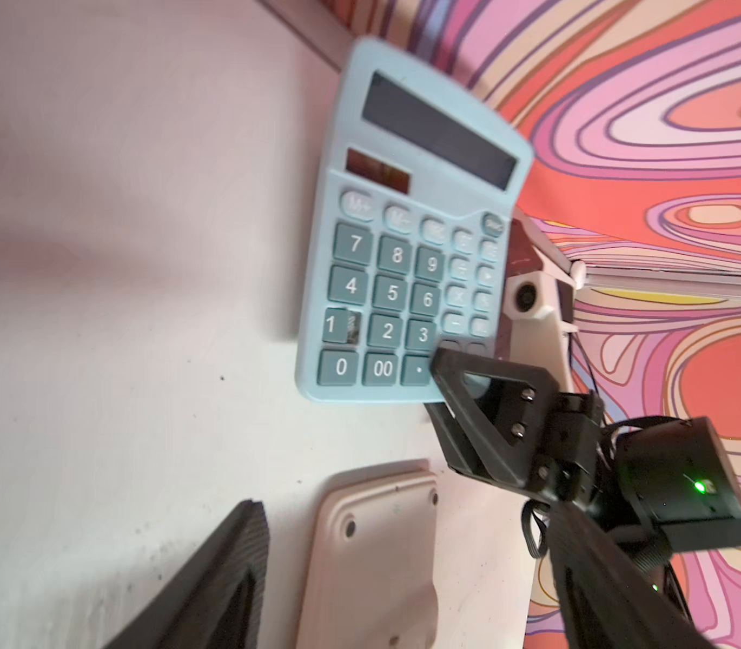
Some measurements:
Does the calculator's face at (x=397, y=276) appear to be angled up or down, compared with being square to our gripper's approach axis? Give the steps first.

Normal (right, down, forward): (0.51, 0.15, -0.84)
Fingers: (0.14, -0.46, 0.88)
Result: up

